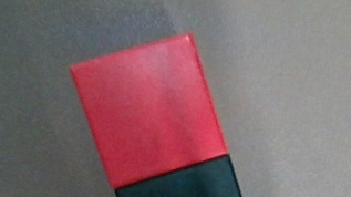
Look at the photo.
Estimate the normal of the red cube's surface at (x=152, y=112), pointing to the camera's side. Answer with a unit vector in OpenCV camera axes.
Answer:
(-0.04, -0.18, -0.98)
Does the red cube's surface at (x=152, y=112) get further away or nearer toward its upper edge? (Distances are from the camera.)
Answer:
further away
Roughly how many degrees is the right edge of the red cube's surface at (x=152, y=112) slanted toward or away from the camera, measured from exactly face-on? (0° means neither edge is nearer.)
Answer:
toward the camera by 5°
